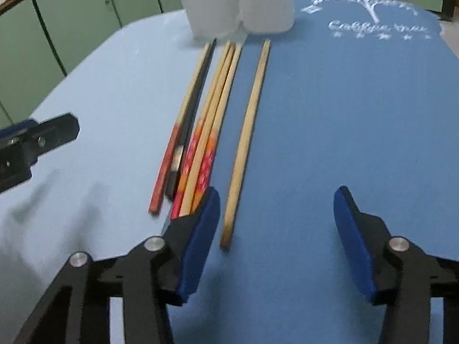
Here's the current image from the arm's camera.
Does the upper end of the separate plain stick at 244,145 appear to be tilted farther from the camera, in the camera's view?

Yes

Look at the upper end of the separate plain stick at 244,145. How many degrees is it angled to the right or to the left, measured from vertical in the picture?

12 deg to the right

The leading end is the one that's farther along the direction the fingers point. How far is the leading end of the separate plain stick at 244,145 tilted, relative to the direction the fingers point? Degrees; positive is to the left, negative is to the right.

-5

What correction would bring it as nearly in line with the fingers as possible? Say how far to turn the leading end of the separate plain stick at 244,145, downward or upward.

Turn it 29 deg downward

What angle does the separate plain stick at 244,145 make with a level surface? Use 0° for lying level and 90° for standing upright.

0 deg

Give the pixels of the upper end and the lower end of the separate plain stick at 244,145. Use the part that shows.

267,40 and 223,250

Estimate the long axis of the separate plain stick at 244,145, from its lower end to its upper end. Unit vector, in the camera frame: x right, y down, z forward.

[0.19, -0.80, 0.58]

